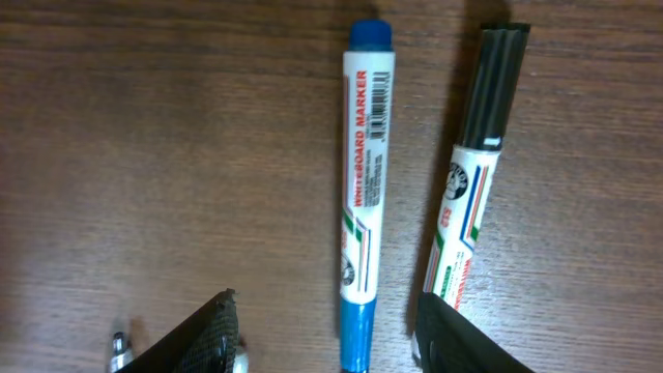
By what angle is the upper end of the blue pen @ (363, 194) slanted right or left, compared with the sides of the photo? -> right by 3°
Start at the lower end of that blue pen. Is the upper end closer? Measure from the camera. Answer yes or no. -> yes
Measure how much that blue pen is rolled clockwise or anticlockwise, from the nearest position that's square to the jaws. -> 0°
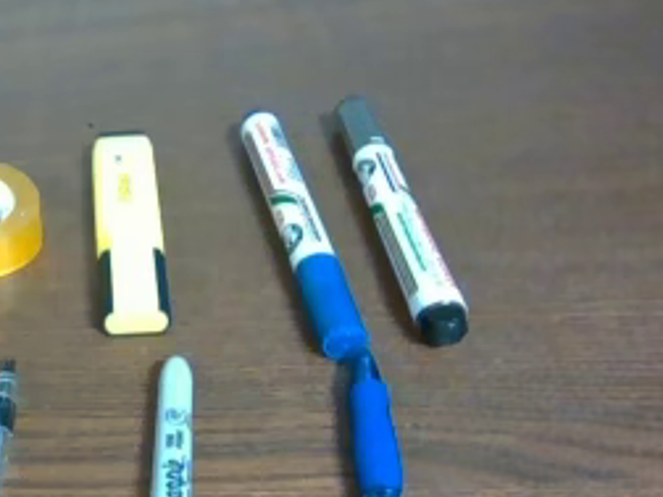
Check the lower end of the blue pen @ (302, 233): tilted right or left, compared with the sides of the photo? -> right
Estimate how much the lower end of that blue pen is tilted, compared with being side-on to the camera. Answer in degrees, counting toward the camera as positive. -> 47
